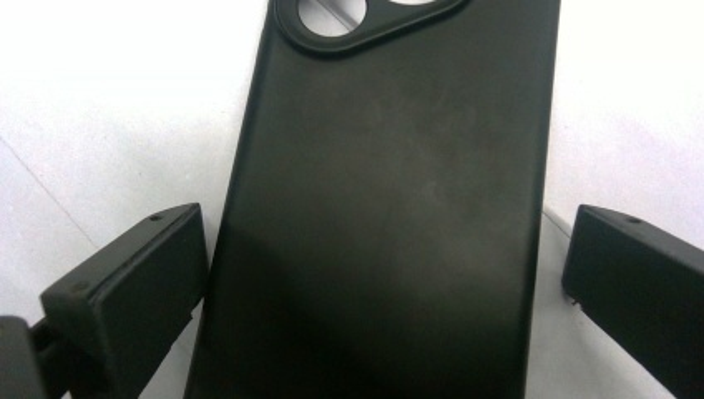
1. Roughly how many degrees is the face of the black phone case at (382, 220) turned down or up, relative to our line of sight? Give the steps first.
Normal (right, down, forward): [-0.03, -0.11, -0.99]
Result: 3 deg up
